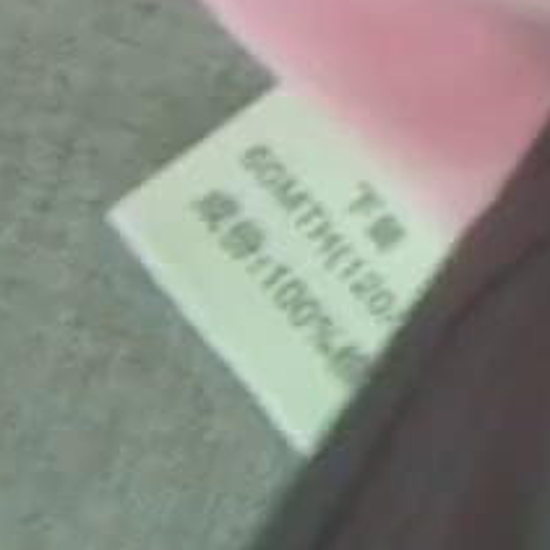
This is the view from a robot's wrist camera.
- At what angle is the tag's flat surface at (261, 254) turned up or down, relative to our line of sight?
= 16 degrees down
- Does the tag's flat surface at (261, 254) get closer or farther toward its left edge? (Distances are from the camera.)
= farther
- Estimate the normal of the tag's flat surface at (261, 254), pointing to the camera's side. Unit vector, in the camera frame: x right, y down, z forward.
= [-0.49, 0.25, -0.84]
